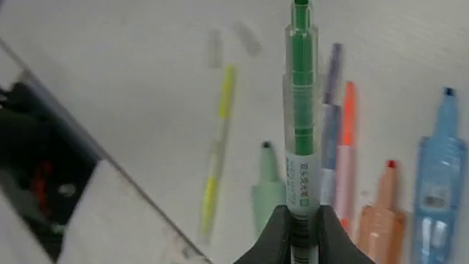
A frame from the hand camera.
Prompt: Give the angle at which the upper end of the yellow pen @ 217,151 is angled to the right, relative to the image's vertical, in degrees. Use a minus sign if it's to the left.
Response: 9

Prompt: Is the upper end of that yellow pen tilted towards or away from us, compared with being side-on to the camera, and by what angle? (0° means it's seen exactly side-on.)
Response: Away by 6°.

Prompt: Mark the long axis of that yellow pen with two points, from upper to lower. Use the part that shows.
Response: 232,64 and 203,240

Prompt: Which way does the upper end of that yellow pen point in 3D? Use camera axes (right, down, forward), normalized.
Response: [0.16, -0.98, 0.15]

